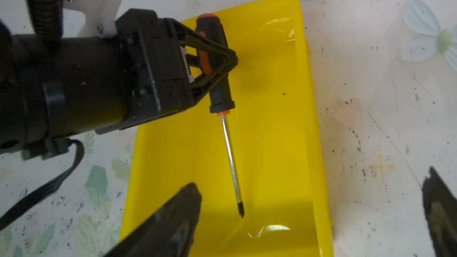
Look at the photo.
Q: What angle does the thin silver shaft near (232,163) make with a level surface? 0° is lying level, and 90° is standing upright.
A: 24 deg.
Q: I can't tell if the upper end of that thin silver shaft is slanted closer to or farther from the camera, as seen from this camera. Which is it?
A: Closer to the camera.
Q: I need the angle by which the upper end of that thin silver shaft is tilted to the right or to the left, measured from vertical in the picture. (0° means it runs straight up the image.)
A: To the left by 11 deg.
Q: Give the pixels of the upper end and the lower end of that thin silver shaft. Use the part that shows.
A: (223,115) and (242,217)
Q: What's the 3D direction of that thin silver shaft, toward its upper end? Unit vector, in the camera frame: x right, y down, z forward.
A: x=-0.23, y=-0.96, z=-0.18
